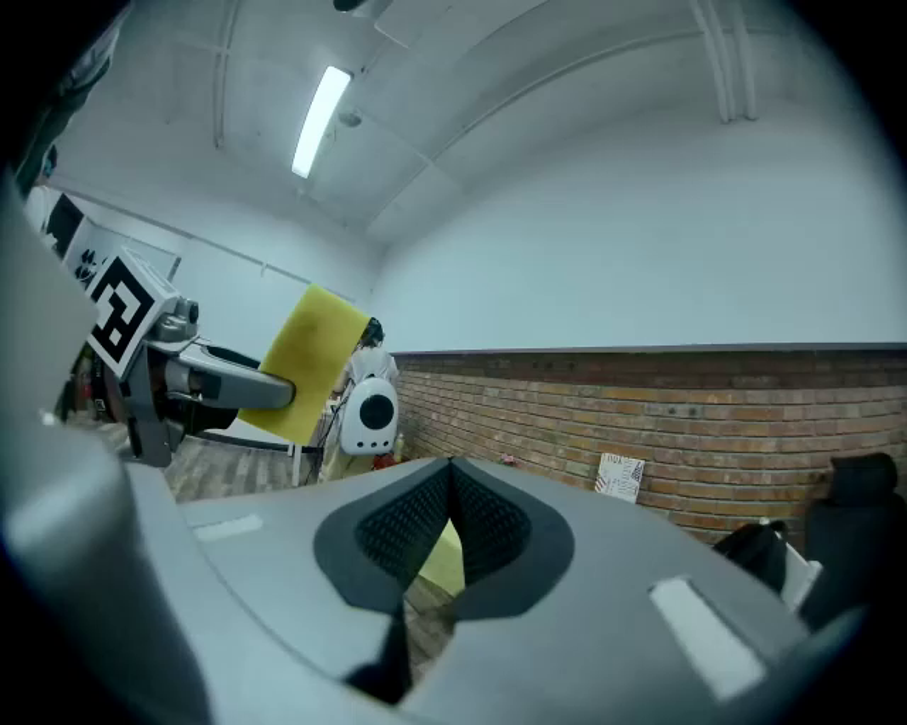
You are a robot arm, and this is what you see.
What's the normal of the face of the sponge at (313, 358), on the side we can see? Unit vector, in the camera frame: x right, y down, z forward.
x=0.59, y=0.02, z=-0.81
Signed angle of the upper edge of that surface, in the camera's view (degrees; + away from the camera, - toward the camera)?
0
